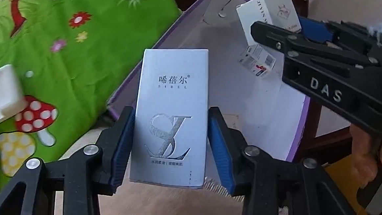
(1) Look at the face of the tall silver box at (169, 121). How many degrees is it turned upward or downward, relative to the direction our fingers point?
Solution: 45 degrees up.
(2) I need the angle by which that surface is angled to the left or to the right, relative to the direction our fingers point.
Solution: 12 degrees left.
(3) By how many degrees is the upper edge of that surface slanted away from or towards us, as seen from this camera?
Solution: 12 degrees away.
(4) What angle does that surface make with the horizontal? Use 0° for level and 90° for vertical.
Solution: 17 degrees.
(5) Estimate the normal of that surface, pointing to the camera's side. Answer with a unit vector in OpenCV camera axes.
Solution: [-0.04, -0.27, -0.96]
